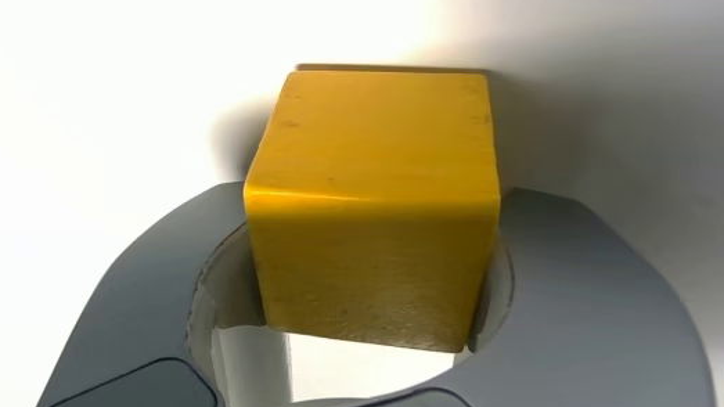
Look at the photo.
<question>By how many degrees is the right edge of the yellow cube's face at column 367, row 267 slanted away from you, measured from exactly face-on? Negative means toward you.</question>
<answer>-7</answer>
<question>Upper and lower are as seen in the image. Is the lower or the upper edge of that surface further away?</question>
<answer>lower</answer>
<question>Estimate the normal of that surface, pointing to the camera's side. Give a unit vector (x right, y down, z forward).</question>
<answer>x=-0.09, y=0.60, z=-0.79</answer>
